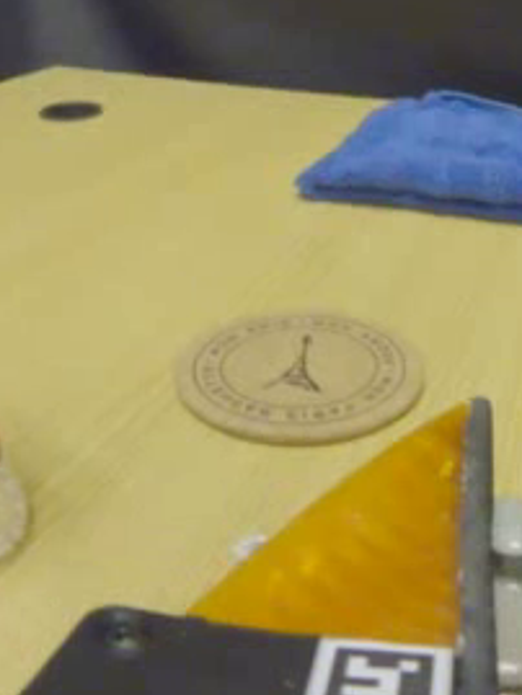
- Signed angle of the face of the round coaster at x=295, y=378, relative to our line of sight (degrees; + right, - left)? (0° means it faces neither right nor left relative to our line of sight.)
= -8
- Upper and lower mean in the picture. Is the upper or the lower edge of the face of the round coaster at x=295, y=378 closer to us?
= Lower
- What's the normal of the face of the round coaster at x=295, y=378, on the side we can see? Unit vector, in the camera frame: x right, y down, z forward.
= (-0.10, -0.82, -0.56)
